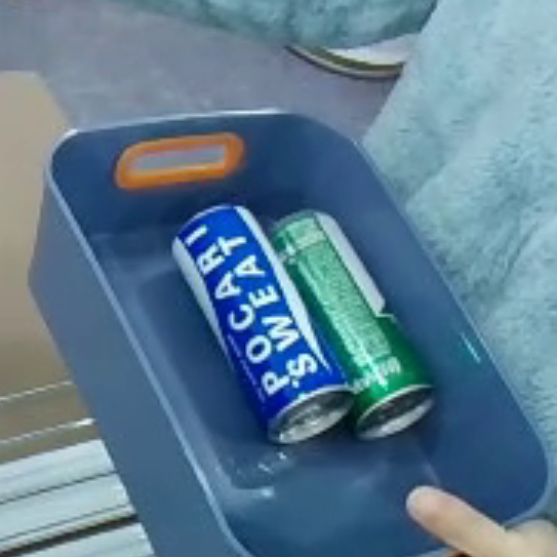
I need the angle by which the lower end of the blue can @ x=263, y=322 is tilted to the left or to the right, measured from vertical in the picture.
To the right by 28°.
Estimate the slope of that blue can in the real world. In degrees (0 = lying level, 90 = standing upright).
5°.
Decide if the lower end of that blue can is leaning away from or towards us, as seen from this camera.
Towards us.
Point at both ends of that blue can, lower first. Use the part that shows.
x=320, y=432 and x=204, y=212
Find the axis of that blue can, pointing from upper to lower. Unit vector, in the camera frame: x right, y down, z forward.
[0.41, 0.78, -0.47]
